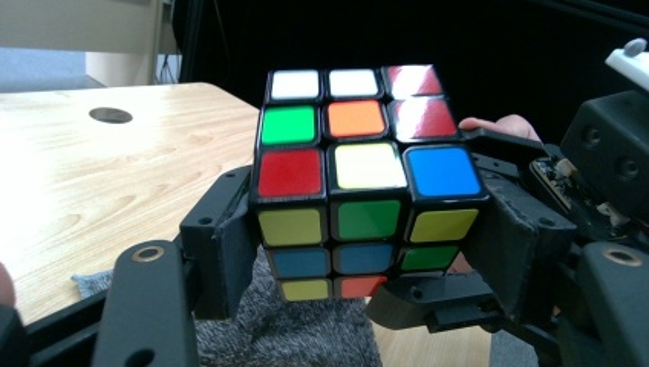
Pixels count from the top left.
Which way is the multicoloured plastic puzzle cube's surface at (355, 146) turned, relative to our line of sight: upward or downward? up
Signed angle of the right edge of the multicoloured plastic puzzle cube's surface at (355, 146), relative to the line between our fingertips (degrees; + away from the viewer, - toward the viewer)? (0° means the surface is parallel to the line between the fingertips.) -2
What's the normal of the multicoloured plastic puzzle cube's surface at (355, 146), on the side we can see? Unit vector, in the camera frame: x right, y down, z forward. [-0.04, -0.62, -0.78]
